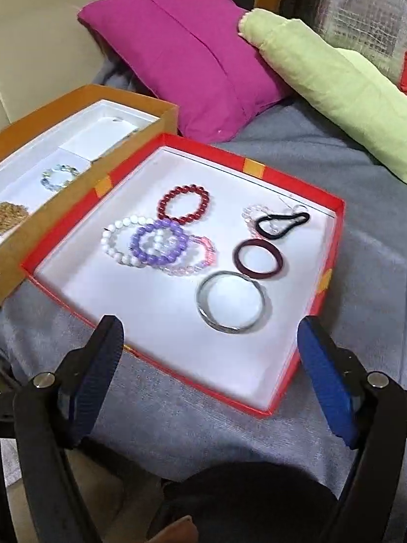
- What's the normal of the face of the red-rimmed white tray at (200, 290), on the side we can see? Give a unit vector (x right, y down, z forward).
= [0.04, -0.55, -0.83]
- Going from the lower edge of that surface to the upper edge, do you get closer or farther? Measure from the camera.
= Farther
